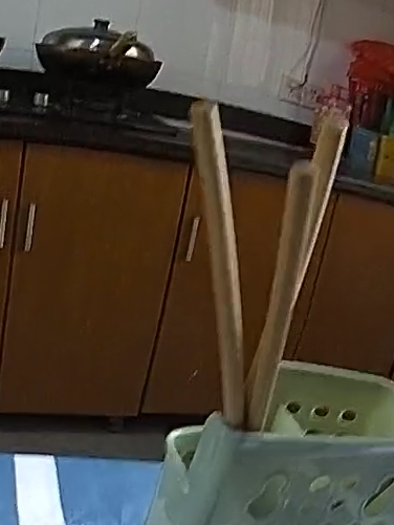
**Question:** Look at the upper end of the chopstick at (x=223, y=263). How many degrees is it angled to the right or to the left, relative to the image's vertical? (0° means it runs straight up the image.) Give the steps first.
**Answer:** Ends: upper (x=201, y=100); lower (x=235, y=428)
Result: to the left by 6°

